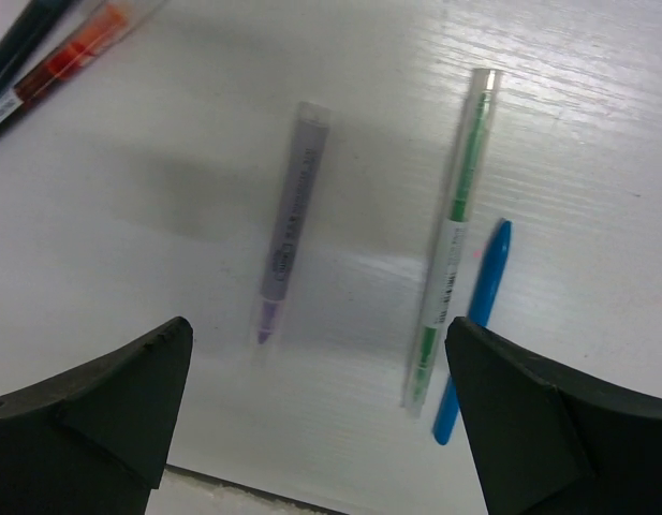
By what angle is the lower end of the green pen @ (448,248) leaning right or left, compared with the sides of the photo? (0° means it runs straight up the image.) 13 deg left.
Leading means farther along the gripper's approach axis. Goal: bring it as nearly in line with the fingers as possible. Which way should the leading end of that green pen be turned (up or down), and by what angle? Turn it 67 deg down.
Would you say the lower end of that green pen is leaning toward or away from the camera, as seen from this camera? Away.
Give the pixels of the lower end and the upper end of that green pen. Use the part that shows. (410,415) and (488,69)
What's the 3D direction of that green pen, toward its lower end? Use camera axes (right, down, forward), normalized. x=-0.09, y=0.90, z=0.42
